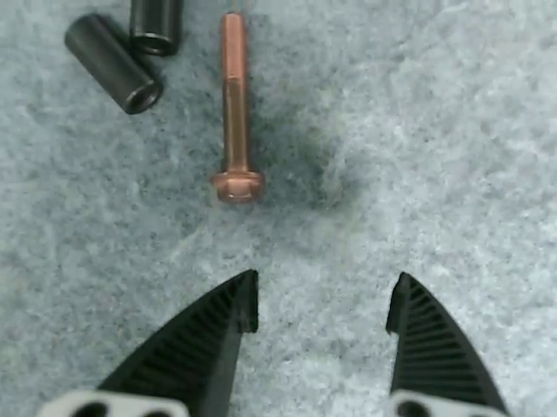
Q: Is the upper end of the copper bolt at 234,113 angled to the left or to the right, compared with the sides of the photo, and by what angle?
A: To the left by 2°.
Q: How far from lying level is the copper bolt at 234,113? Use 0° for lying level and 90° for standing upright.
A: 5°.
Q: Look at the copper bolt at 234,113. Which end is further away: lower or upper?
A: The upper end.
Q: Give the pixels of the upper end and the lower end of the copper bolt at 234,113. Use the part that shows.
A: 232,12 and 237,202
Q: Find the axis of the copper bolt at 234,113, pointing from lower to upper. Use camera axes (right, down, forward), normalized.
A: (-0.04, -0.99, 0.12)
